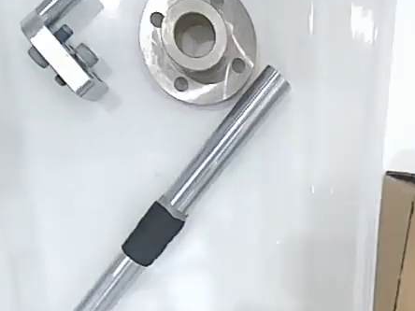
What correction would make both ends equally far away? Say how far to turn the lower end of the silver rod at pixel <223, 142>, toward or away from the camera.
turn it 4° toward the camera

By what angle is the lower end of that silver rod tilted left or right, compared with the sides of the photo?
39° left

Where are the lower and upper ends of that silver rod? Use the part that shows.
<169, 210> and <279, 73>

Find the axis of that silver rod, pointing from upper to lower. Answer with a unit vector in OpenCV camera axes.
[-0.62, 0.78, 0.11]

